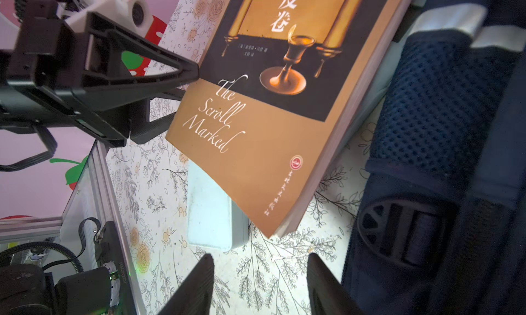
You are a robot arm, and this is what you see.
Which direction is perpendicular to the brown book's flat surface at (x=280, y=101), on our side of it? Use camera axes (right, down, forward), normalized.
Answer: x=-0.51, y=-0.24, z=-0.83
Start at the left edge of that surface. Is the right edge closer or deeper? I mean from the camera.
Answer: closer
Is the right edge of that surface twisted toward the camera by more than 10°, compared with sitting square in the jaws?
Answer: yes
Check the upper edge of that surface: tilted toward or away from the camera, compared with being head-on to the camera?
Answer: away
